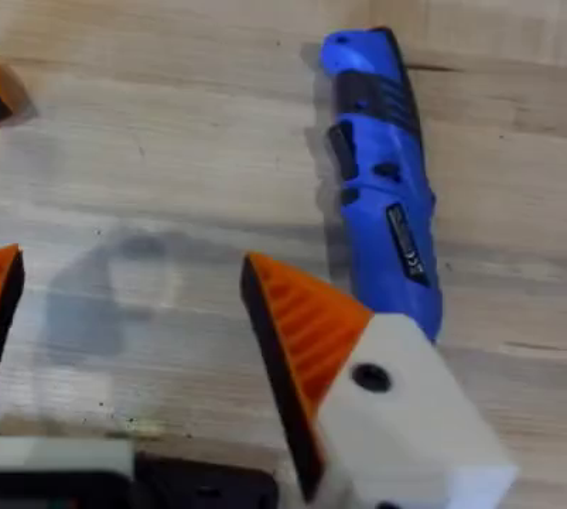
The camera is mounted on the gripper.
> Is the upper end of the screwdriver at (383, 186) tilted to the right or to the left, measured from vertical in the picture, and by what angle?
8 deg left
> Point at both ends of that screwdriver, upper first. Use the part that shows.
(361, 24) and (405, 344)
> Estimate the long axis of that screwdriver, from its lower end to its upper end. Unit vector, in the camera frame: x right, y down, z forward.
x=-0.11, y=-0.99, z=0.02
